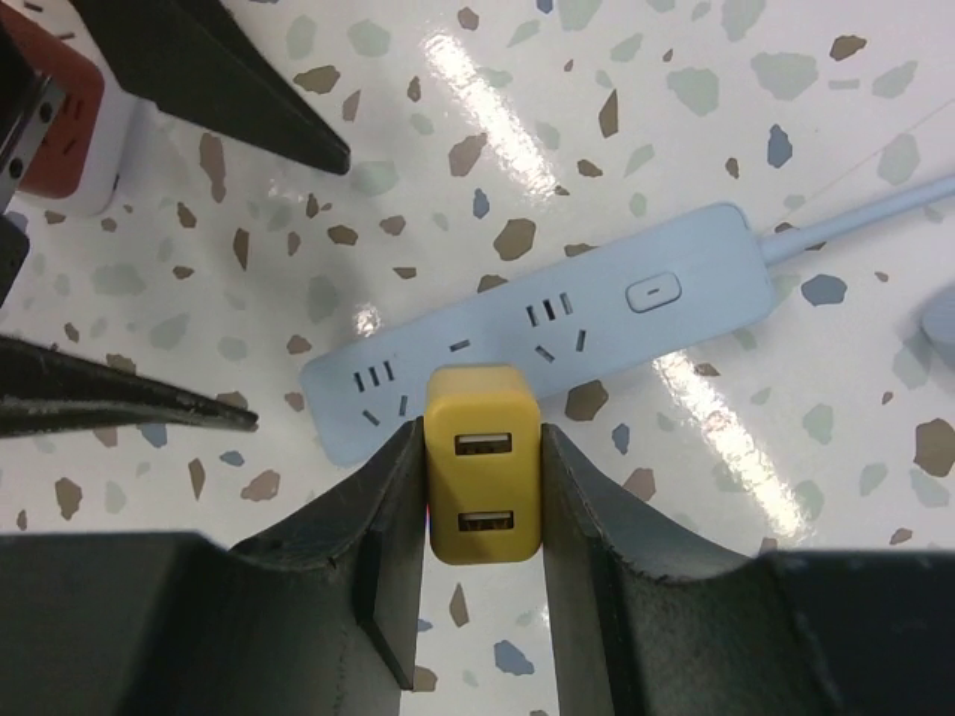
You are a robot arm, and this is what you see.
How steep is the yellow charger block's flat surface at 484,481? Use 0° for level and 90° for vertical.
13°.
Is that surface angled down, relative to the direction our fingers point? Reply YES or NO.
NO
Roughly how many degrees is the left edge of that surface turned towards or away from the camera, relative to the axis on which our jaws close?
Towards the camera by 2°.
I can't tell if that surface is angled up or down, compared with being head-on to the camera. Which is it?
Down.
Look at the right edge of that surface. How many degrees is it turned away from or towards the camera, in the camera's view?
Away from the camera by 2°.
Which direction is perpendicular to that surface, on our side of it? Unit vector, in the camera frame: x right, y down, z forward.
x=0.02, y=0.12, z=-0.99
